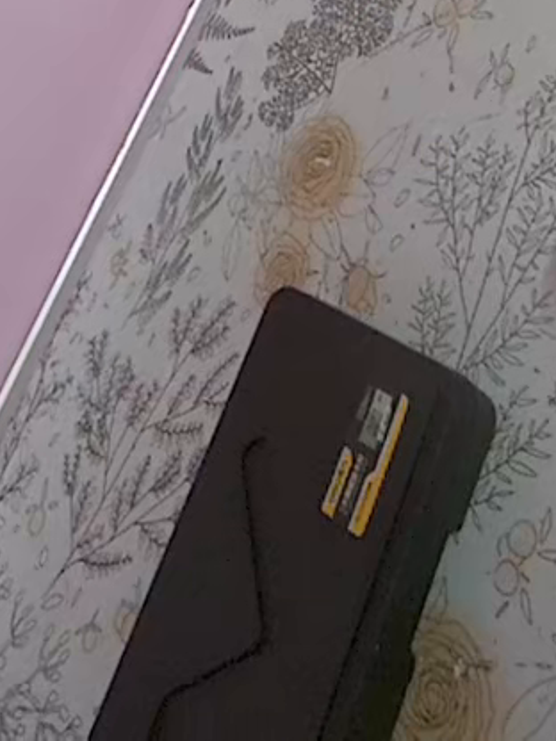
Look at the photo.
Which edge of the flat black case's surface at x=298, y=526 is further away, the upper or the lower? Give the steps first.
Normal (right, down, forward): [-0.63, -0.27, -0.72]
Result: upper
